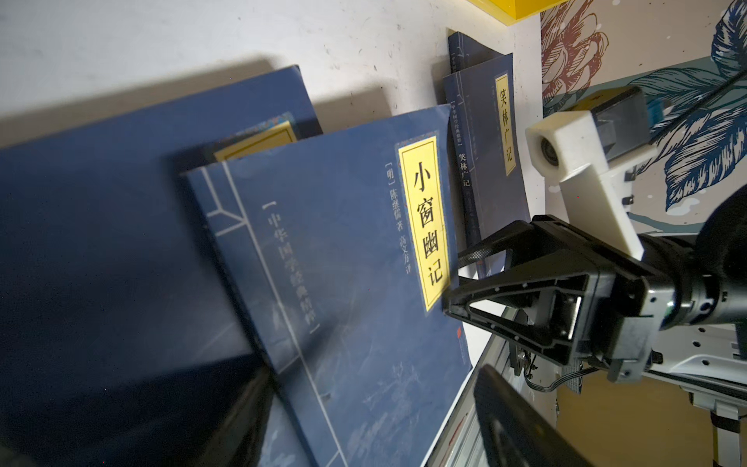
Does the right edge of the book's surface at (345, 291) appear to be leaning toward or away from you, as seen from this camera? away
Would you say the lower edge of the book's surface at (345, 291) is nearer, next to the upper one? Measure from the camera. nope
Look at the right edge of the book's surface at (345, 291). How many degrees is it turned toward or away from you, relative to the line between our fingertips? 43 degrees away
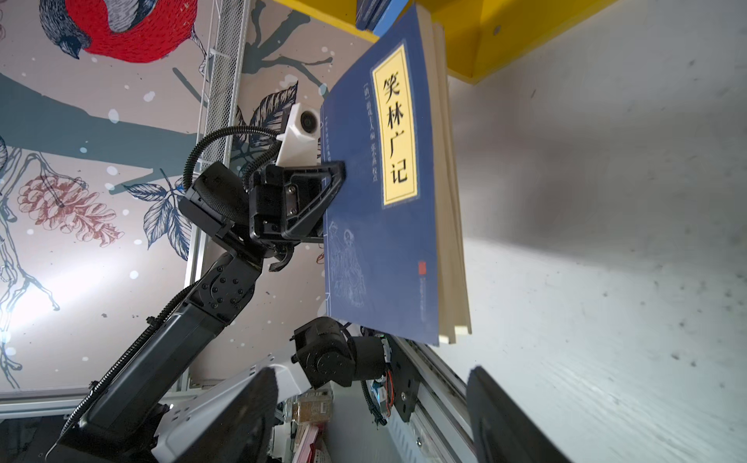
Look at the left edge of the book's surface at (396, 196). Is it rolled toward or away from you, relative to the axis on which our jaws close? away
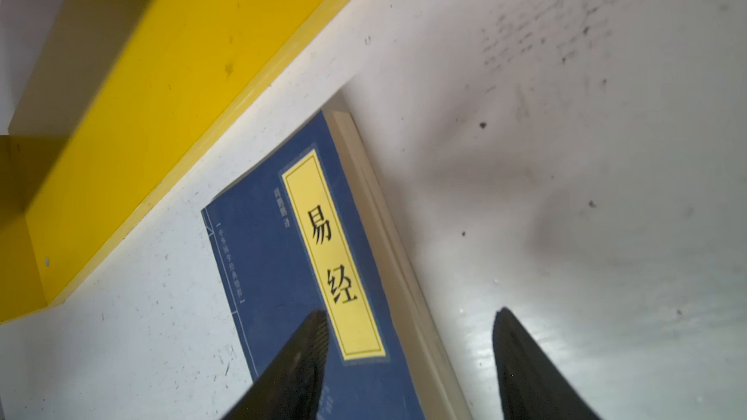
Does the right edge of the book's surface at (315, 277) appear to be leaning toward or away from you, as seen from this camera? toward
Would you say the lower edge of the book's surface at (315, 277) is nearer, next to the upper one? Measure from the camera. nope
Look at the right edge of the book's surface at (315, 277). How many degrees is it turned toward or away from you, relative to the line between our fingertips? 31 degrees toward
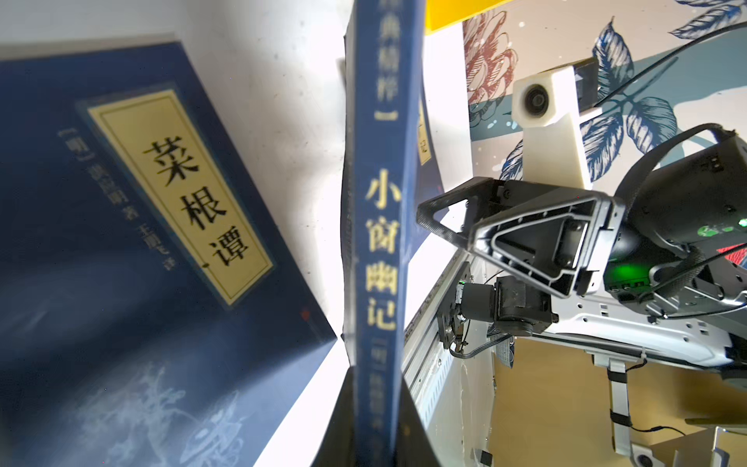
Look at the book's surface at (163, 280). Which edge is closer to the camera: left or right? left
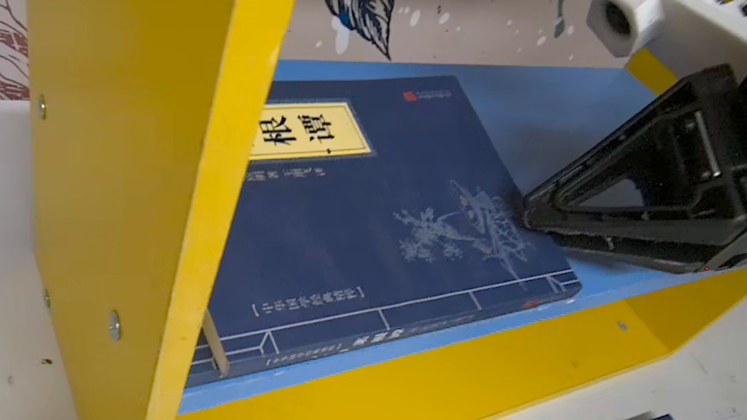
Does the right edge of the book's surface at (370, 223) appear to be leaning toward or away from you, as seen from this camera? away
